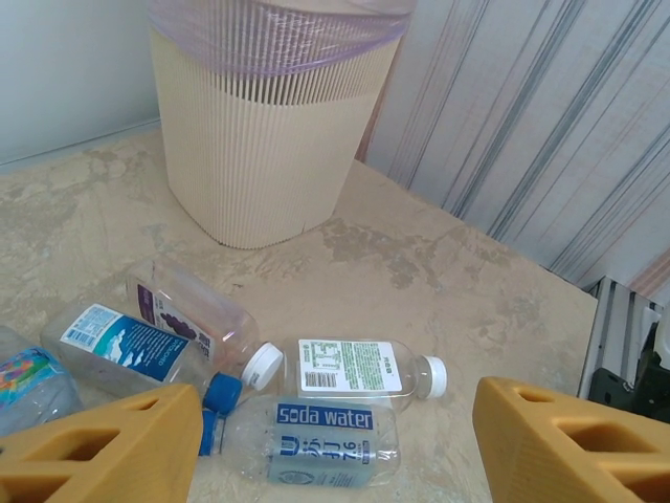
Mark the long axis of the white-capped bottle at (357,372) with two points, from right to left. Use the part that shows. (446,381) and (271,362)
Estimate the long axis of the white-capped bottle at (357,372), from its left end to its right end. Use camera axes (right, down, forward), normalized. x=0.96, y=0.17, z=0.23
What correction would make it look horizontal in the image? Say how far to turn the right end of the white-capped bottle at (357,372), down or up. Turn it up by 6°.
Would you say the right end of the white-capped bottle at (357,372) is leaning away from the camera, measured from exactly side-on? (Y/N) Y
